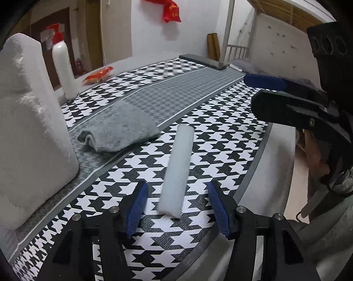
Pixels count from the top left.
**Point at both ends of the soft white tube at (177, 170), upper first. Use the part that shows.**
(187, 124) and (168, 216)

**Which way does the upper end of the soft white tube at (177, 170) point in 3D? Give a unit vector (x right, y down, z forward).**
[0.18, -0.76, 0.63]

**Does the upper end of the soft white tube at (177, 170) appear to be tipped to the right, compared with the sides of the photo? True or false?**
True.

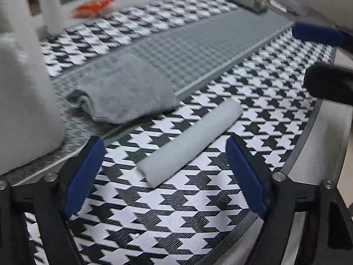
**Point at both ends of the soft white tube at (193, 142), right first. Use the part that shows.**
(238, 102) and (145, 178)

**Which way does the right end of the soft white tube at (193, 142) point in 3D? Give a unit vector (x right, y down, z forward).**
[0.75, -0.55, 0.37]

